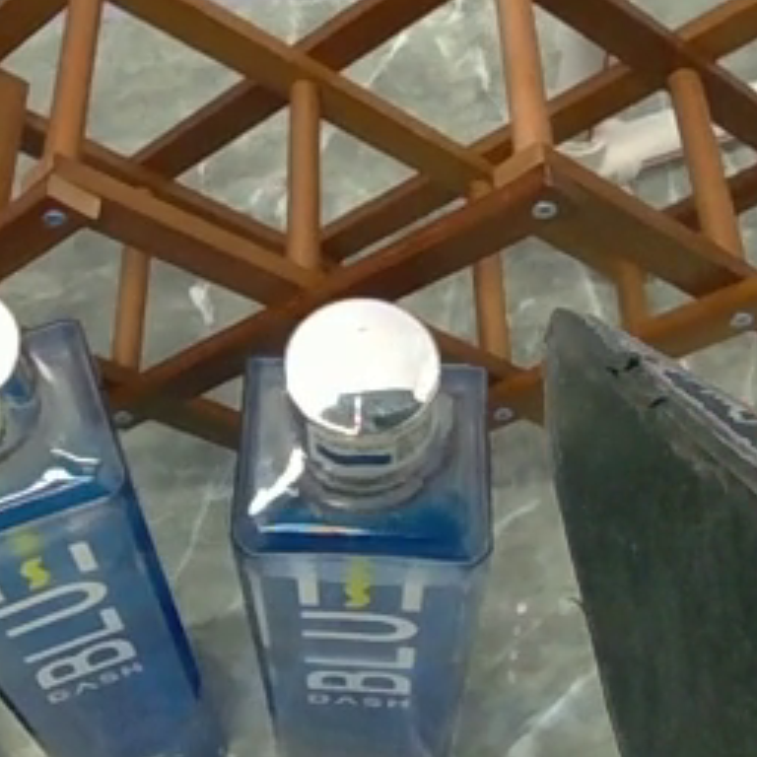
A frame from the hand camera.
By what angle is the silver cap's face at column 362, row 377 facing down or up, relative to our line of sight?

21 degrees up

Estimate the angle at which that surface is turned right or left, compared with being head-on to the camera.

6 degrees left

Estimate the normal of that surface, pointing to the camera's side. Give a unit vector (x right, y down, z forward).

(-0.08, -0.36, -0.93)

